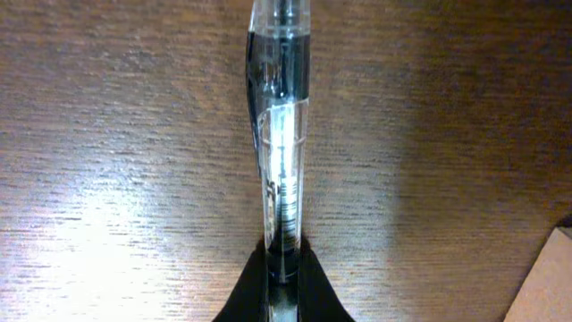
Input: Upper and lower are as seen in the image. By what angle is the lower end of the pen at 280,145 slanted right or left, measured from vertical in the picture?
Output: 1° right.
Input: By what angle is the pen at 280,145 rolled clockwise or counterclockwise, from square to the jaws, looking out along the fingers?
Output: 1° counterclockwise.
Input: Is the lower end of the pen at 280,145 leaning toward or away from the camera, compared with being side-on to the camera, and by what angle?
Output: 22° away from the camera.
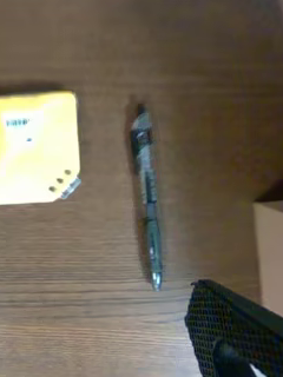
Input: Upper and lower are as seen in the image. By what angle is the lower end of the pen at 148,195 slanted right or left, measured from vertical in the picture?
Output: 7° right.
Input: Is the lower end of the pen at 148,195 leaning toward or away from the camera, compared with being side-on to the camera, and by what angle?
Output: 9° away from the camera.
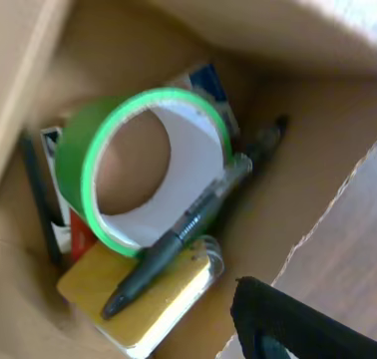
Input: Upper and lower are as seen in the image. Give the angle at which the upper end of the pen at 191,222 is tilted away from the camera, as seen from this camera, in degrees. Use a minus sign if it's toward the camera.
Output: 14
